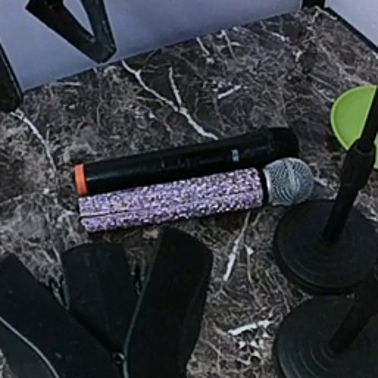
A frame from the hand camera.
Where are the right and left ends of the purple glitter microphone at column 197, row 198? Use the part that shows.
column 312, row 176 and column 81, row 218
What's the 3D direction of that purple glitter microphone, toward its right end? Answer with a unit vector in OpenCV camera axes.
[0.98, -0.18, 0.05]
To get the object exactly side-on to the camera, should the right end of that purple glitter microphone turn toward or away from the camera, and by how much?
turn it toward the camera by 4°
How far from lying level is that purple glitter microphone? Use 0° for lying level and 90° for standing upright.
4°
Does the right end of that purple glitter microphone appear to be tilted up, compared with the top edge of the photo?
yes
